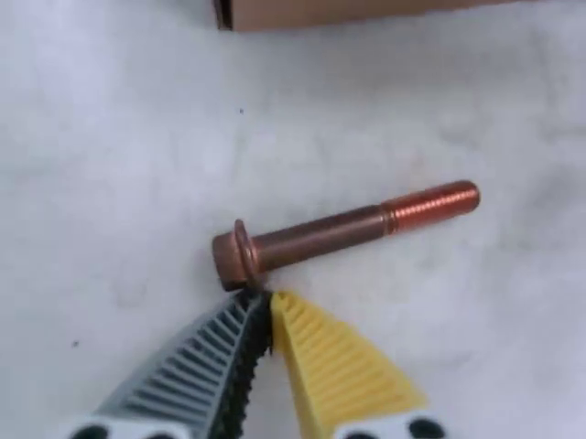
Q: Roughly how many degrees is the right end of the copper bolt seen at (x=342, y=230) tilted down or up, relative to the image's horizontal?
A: up by 15°
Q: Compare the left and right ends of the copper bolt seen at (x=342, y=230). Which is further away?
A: the right end
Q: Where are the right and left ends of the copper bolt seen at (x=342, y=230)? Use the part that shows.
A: (x=480, y=192) and (x=215, y=265)
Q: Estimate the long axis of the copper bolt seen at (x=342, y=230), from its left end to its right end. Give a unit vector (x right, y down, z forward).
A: [0.96, -0.26, 0.15]
